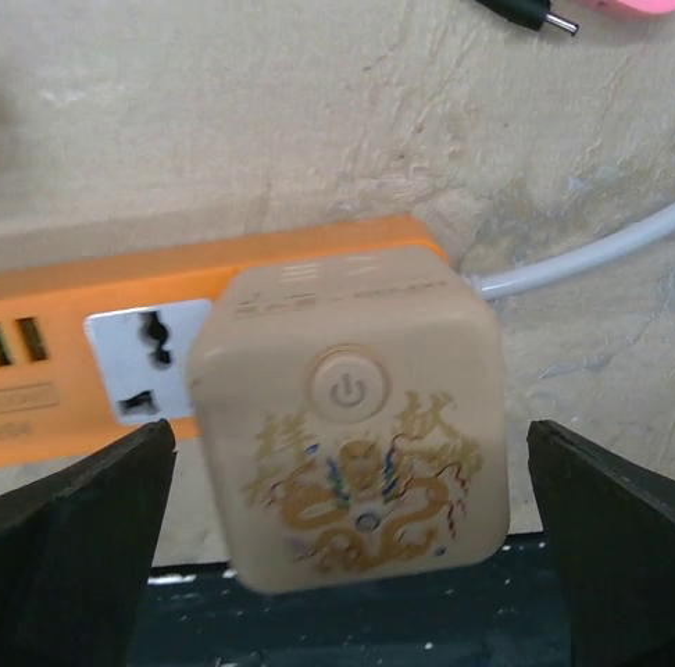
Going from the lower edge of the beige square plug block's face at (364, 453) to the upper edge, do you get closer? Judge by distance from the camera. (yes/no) yes
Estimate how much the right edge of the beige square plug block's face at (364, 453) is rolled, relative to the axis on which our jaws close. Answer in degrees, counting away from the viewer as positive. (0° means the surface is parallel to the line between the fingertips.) 4
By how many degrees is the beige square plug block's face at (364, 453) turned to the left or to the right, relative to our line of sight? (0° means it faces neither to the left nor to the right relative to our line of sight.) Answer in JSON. {"direction": "right", "degrees": 5}
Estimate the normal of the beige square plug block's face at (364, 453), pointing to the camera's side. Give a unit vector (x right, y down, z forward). [0.03, 0.28, -0.96]
